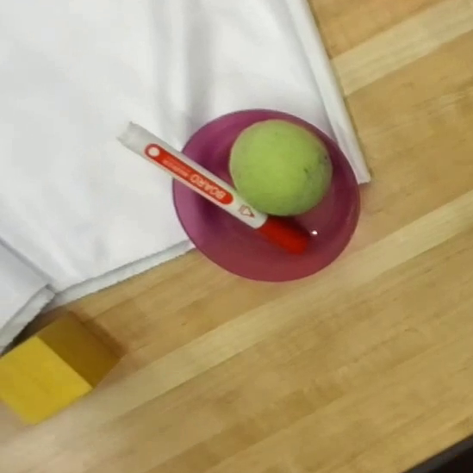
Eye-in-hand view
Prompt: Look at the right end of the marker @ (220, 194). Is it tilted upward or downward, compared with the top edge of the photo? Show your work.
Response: Ends: right (304, 250); left (123, 130)
Result: down

